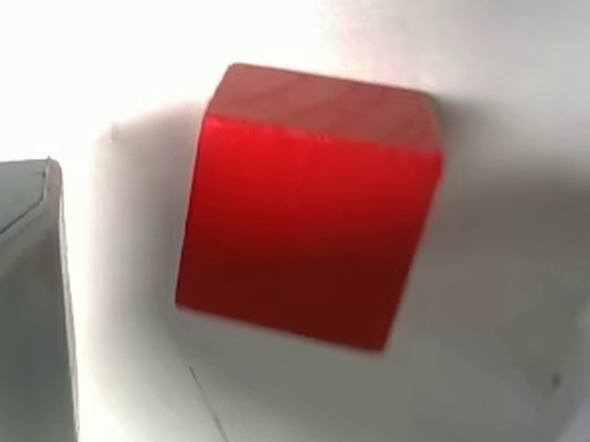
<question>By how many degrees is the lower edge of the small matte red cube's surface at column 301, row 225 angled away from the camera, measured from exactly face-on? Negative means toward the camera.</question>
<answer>23</answer>
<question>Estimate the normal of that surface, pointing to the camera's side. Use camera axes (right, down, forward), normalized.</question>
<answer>x=-0.06, y=0.38, z=-0.92</answer>
